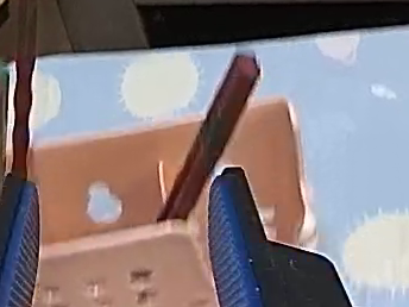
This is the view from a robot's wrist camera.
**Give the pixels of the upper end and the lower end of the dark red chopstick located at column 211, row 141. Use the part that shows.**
column 252, row 55 and column 169, row 226

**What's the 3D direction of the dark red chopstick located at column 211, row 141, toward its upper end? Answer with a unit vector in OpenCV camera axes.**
x=0.32, y=-0.67, z=-0.67

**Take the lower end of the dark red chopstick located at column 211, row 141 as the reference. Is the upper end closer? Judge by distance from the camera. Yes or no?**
yes

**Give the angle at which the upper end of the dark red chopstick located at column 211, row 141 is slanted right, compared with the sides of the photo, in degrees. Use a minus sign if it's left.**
26

